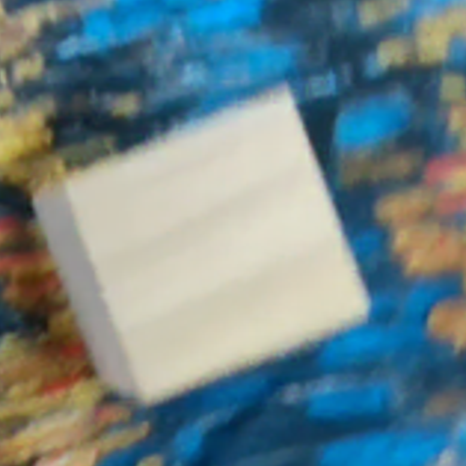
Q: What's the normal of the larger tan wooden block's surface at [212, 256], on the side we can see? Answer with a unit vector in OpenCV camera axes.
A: x=0.27, y=-0.02, z=-0.96
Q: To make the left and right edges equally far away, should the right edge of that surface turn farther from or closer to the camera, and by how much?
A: Turn it 15 degrees closer to the camera.
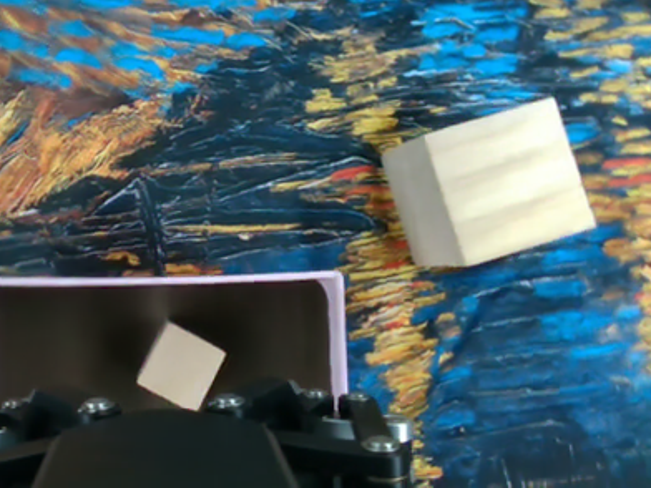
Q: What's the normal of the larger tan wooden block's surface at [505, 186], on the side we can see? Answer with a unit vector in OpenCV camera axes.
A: x=0.25, y=-0.05, z=-0.97
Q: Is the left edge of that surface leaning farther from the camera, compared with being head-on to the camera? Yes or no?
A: No.
